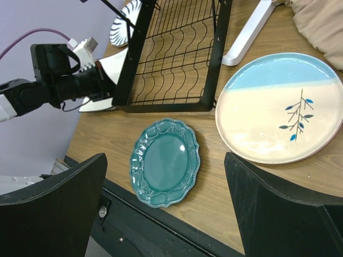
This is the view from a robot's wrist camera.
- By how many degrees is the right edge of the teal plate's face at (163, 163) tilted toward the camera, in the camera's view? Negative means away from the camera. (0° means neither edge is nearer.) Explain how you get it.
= Normal (right, down, forward): x=-0.58, y=-0.28, z=-0.77
Result: 38
